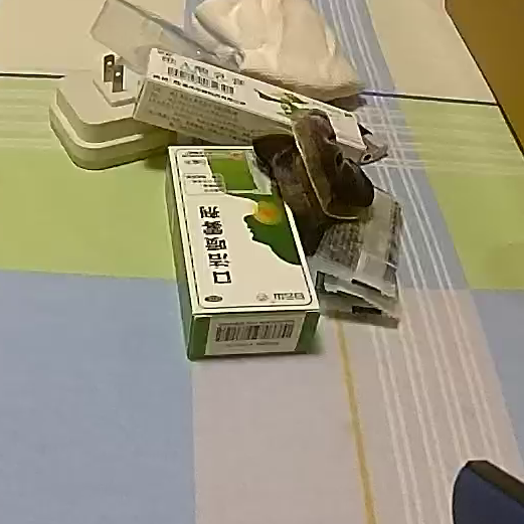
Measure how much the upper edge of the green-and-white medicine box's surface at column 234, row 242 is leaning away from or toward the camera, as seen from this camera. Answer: Away by 45°.
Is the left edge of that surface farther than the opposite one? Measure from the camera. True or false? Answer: False.
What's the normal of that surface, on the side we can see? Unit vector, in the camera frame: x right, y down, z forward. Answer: (0.14, -0.69, -0.71)
